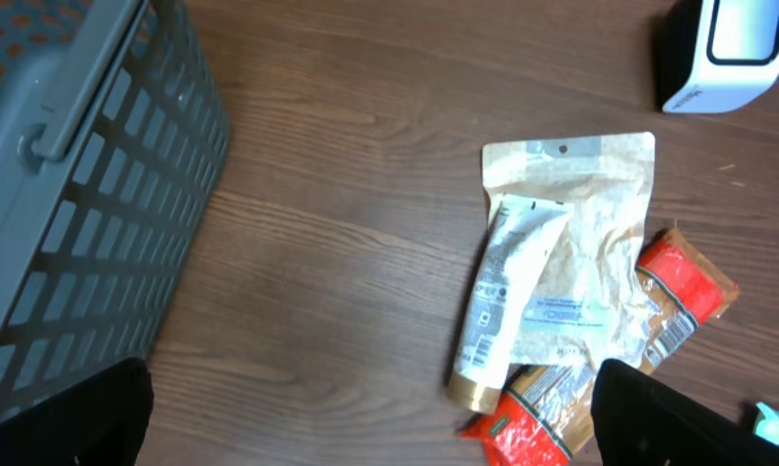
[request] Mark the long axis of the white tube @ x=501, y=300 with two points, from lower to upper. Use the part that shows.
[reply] x=463, y=405 and x=538, y=196
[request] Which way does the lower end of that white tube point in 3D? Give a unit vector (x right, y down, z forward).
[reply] (-0.37, 0.92, -0.15)
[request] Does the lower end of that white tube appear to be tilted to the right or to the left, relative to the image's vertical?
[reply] To the left
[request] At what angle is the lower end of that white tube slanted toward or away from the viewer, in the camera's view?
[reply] 6° toward the viewer
